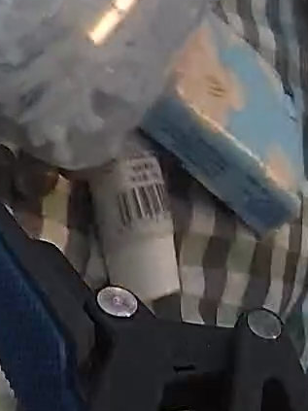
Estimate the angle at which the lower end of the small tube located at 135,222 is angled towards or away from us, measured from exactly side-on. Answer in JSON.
{"direction": "towards", "degrees": 2}
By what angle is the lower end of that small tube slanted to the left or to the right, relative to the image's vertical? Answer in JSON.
{"direction": "right", "degrees": 12}
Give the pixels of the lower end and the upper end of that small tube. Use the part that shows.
150,303 and 116,141
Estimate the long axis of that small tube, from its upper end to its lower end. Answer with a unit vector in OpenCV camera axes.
[0.28, 0.96, -0.05]
